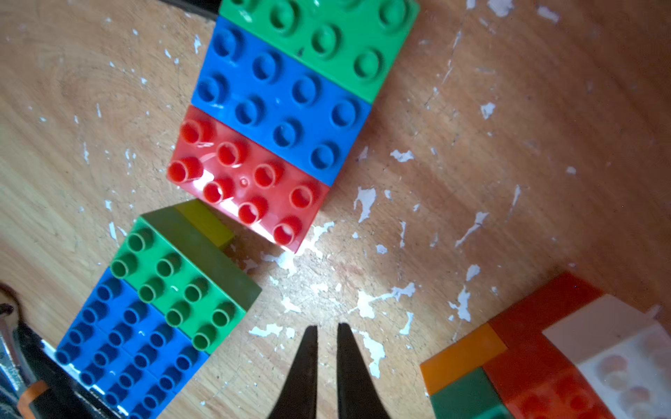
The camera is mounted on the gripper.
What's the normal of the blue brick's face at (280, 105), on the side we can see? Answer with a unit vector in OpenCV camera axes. [-0.08, 0.24, -0.97]
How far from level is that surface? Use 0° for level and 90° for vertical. 2 deg
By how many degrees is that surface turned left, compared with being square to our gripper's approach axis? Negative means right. 6
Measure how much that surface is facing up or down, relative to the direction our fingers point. 13 deg up
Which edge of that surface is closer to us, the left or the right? Right
